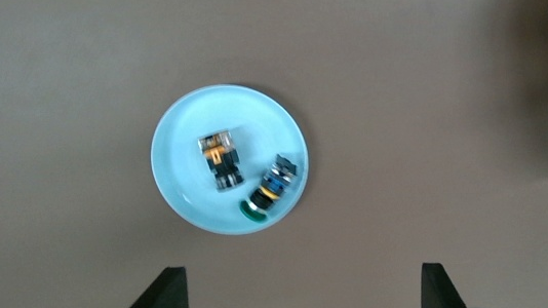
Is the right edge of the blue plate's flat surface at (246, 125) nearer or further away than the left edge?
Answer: Nearer
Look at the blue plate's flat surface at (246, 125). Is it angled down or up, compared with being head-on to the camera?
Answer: Down
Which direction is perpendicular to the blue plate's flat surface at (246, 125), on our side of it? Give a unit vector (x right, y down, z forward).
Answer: [-0.11, 0.30, -0.95]
